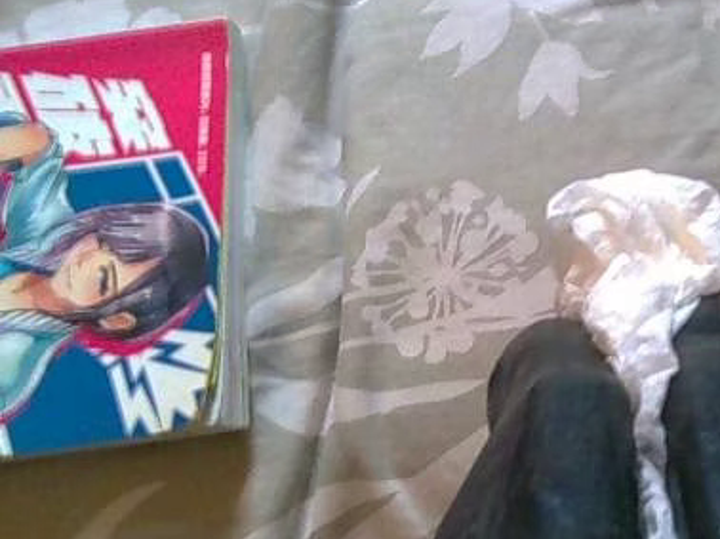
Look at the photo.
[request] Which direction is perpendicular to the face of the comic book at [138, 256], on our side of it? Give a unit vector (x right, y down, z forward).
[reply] [-0.20, -0.41, -0.89]
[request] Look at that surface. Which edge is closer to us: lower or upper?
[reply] Lower
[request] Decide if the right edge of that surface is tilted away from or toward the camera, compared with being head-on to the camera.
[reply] Toward
